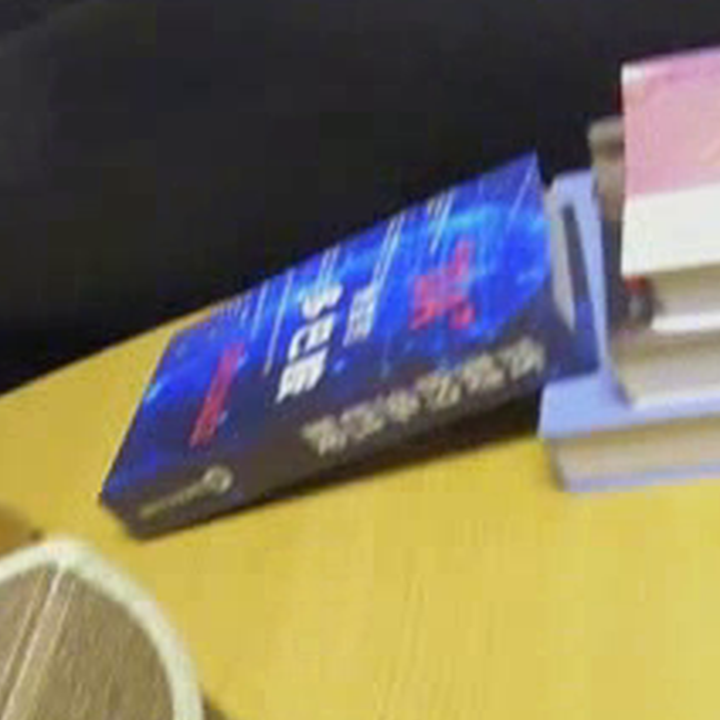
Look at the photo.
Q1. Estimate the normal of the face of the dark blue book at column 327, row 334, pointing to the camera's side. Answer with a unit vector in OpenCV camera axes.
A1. (-0.58, -0.70, -0.42)

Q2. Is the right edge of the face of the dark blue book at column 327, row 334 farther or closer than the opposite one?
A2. closer

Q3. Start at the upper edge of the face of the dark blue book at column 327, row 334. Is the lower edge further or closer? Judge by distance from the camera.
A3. closer

